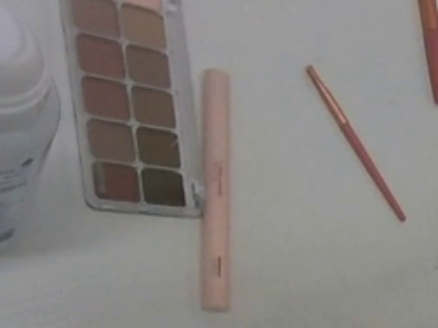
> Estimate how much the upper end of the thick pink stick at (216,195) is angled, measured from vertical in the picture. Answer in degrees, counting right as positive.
-1
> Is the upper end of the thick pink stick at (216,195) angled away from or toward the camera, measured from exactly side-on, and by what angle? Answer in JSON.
{"direction": "away", "degrees": 22}
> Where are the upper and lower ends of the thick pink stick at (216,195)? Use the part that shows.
(215,70) and (217,311)
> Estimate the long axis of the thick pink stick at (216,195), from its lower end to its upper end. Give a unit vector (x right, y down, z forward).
(0.05, -0.92, 0.40)
